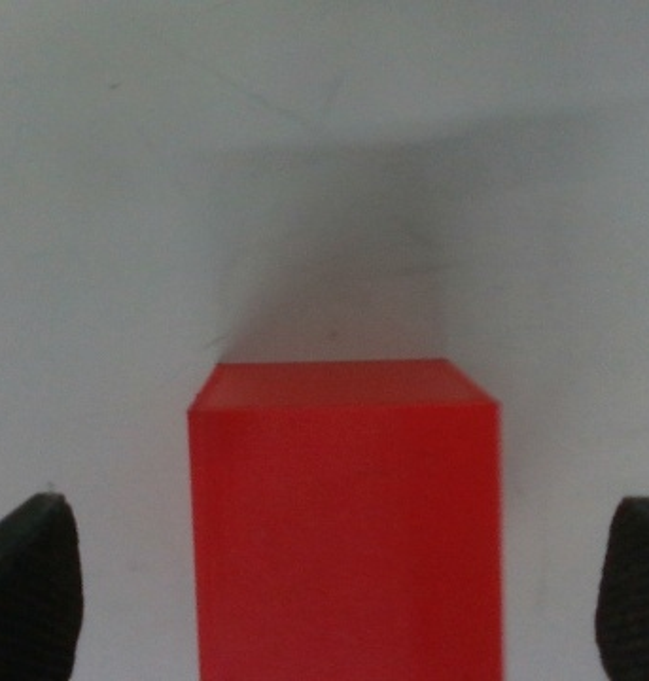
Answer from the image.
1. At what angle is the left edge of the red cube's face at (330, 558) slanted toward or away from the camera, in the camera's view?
Toward by 3 degrees.
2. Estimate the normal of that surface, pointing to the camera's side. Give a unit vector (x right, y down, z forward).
x=0.05, y=0.03, z=-1.00
